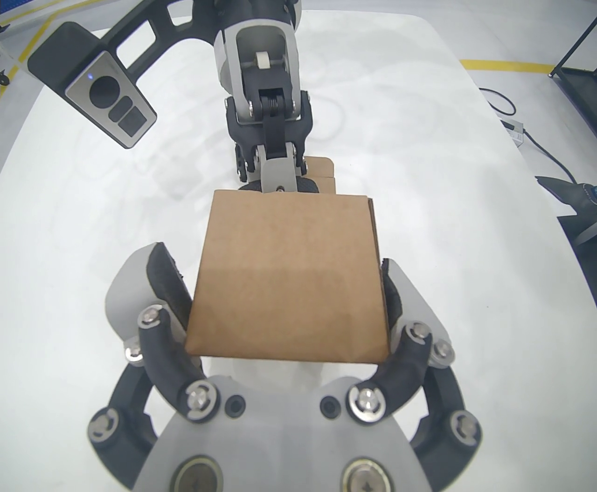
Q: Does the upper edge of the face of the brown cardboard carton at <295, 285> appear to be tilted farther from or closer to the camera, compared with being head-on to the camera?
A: Farther.
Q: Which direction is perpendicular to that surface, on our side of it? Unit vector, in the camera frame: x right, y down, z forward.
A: (0.02, -0.42, -0.91)
